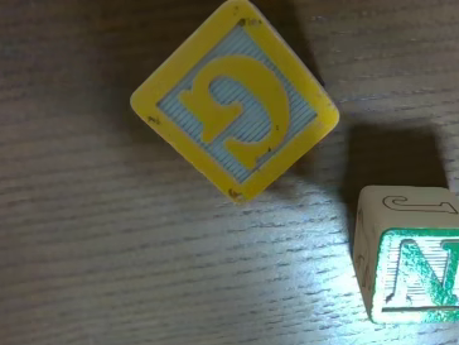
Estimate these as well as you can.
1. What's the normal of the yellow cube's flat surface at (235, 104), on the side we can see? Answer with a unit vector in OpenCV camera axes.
(-0.12, 0.32, -0.94)
